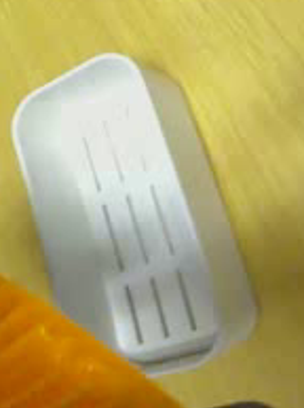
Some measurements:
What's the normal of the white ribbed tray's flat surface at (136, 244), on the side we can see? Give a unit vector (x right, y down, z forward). [-0.41, 0.01, -0.91]
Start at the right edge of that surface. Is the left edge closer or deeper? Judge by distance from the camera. Deeper
